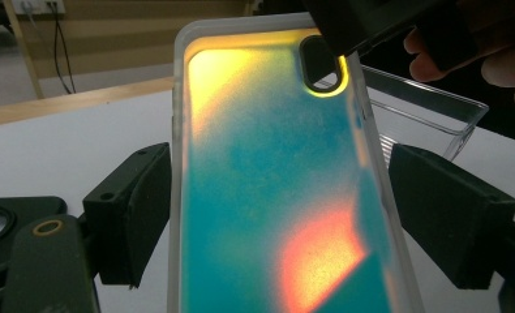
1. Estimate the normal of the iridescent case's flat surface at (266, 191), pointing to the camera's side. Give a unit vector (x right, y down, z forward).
[-0.01, -0.35, -0.94]
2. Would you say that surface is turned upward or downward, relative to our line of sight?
up
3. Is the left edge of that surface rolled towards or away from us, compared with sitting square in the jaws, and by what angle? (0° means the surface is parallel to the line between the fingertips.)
away by 2 degrees
